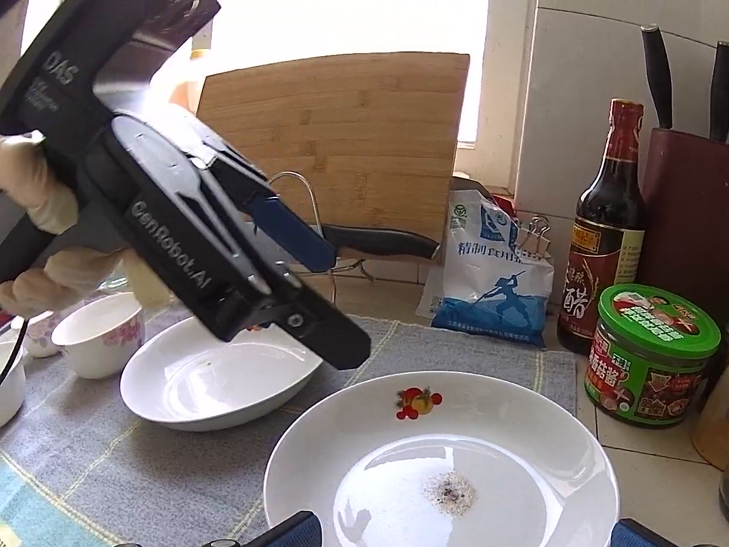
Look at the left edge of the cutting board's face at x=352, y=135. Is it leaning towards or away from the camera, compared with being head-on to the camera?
Away from the camera

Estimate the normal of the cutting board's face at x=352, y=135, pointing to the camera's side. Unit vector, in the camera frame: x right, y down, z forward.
[-0.31, -0.01, -0.95]

